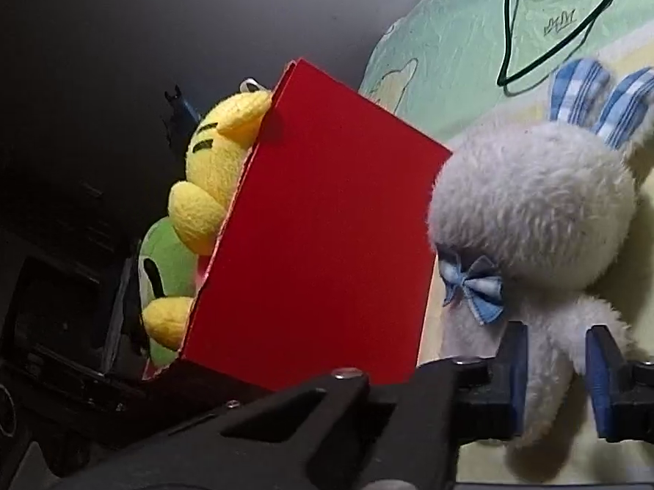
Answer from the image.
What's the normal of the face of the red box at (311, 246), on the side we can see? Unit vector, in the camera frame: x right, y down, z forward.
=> (0.42, -0.26, -0.87)
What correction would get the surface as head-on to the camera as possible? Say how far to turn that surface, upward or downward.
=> Turn it 16° downward
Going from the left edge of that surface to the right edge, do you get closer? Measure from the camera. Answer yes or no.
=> No
